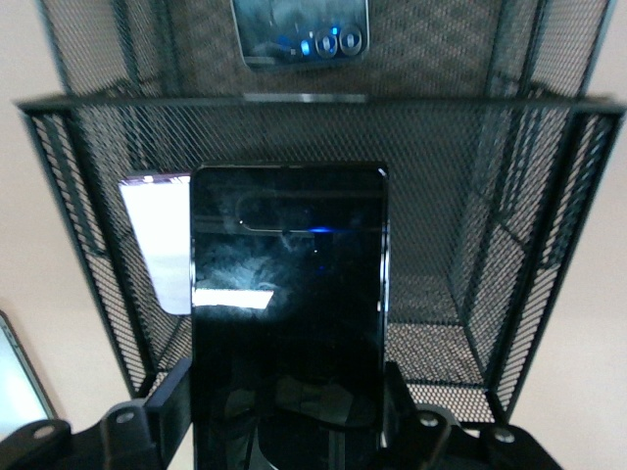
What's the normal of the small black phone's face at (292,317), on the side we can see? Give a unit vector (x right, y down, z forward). (-0.06, 0.09, -0.99)
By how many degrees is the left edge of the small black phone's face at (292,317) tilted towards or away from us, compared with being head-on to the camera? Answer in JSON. {"direction": "away", "degrees": 7}
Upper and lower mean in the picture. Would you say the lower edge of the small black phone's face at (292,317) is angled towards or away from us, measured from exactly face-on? away
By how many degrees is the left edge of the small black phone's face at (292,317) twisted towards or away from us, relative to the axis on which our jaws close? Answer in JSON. {"direction": "away", "degrees": 4}
